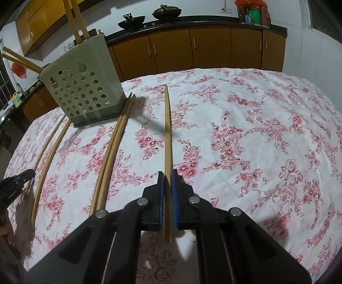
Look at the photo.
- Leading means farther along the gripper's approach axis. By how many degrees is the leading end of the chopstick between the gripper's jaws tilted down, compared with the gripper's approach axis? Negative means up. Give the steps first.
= Ends: upper (167, 84); lower (168, 243)
Axis, lower to upper (right, down, forward): (-0.02, -0.75, 0.66)
Fingers: (-0.03, -0.25, 0.97)
Result: -34
